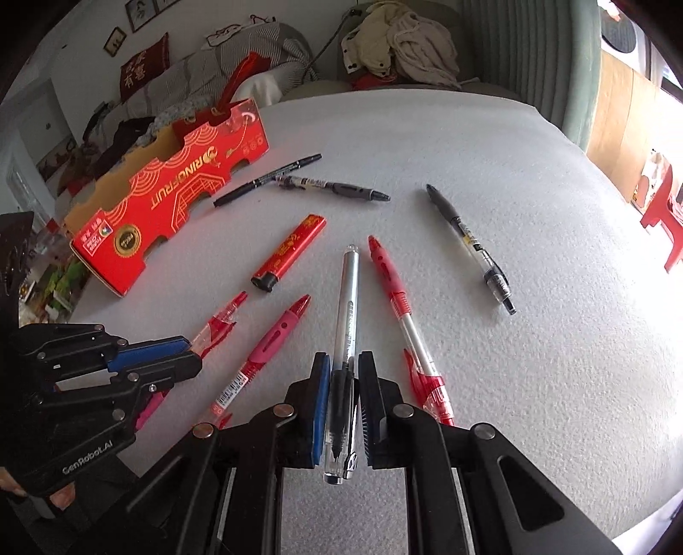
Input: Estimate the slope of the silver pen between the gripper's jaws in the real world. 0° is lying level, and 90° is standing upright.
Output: 1 degree.
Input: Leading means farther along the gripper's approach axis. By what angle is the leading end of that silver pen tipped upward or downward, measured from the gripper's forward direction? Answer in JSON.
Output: {"direction": "up", "degrees": 40}
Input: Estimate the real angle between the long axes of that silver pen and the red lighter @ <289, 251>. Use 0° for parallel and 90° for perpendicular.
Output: 26 degrees.
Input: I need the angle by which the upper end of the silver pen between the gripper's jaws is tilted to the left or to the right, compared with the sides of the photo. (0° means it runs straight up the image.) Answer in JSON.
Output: {"direction": "right", "degrees": 4}
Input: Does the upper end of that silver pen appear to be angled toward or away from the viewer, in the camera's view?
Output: Away.
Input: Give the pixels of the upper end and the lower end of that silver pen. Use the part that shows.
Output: <352, 244> and <335, 484>
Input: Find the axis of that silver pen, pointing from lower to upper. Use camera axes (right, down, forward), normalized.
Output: (0.07, -0.78, 0.62)
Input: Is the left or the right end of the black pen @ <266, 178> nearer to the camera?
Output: Left.
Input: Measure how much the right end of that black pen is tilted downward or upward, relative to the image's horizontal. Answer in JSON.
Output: {"direction": "up", "degrees": 25}
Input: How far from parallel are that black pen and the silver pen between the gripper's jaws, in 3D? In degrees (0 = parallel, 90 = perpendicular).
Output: 54 degrees.
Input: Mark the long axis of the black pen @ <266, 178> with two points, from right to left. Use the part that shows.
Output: <321, 154> and <214, 205>
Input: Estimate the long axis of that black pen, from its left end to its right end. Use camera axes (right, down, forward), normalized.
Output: (0.84, -0.49, 0.24)
